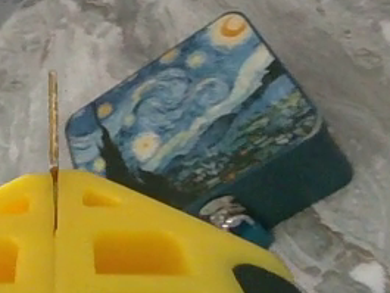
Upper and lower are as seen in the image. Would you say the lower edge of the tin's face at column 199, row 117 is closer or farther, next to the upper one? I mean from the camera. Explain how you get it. Normal (right, down, forward): x=-0.41, y=-0.44, z=-0.80
Result: closer
